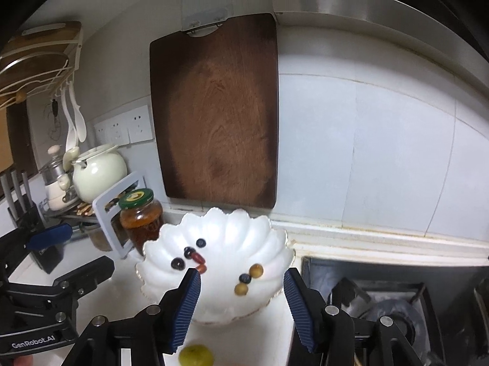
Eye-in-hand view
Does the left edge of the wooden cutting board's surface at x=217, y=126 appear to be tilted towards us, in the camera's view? No.
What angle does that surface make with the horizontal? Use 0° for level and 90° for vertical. 88°.
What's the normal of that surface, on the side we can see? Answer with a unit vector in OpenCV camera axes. [-0.29, 0.37, -0.88]
